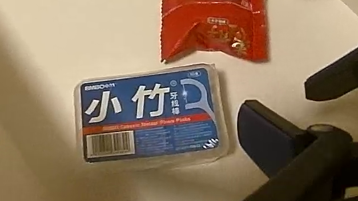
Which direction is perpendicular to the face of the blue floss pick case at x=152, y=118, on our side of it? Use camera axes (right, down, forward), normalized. x=-0.01, y=-0.29, z=-0.96
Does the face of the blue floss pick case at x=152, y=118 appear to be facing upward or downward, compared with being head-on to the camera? Upward.
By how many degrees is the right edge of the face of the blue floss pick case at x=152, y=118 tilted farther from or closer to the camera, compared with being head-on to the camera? 4° closer to the camera.
